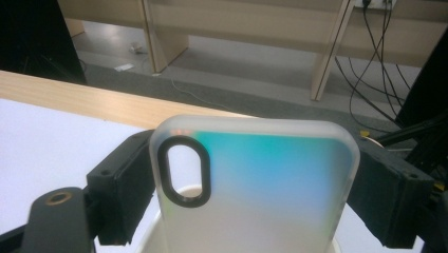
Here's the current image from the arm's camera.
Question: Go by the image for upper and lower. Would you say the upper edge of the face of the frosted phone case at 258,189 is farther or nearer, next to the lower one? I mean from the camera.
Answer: Nearer

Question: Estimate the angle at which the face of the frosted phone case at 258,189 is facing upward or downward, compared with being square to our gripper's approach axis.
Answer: 8 degrees down

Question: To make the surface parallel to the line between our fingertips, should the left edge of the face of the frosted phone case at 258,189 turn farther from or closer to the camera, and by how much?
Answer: Turn it 2 degrees closer to the camera

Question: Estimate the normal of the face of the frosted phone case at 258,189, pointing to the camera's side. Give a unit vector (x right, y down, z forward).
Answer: (-0.03, 0.43, -0.90)

